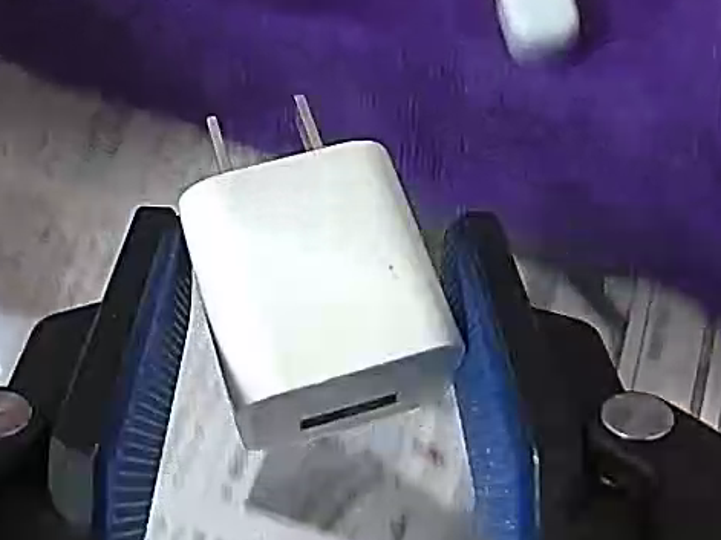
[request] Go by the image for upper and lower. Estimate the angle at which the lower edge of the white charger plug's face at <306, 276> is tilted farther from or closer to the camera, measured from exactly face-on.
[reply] 20 deg closer
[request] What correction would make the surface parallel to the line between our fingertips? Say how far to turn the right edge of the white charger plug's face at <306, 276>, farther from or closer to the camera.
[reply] Turn it 4 deg farther from the camera
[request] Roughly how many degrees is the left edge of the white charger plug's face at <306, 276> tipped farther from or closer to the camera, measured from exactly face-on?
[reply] 4 deg farther
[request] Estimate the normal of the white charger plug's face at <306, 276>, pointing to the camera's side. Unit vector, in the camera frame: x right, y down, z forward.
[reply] x=-0.02, y=-0.35, z=-0.94
